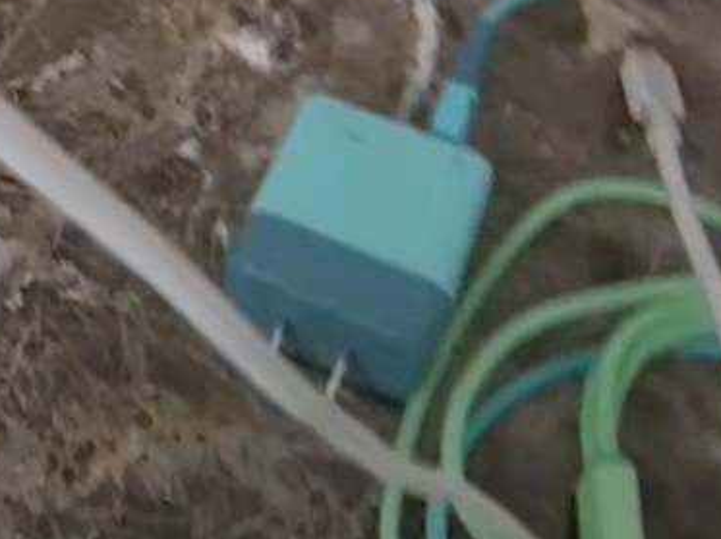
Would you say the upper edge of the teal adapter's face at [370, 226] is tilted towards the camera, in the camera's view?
nope
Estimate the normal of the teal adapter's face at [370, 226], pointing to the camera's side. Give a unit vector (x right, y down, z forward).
x=0.12, y=-0.47, z=-0.87
